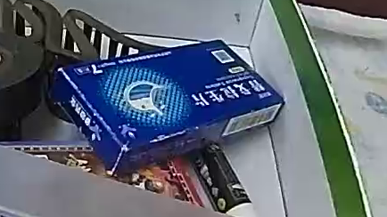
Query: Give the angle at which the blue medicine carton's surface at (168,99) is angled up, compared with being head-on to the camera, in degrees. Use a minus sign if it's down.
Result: 49
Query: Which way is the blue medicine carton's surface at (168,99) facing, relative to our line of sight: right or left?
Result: right
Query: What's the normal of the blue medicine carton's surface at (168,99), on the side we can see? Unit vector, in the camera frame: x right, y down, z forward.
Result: [0.28, -0.72, -0.63]
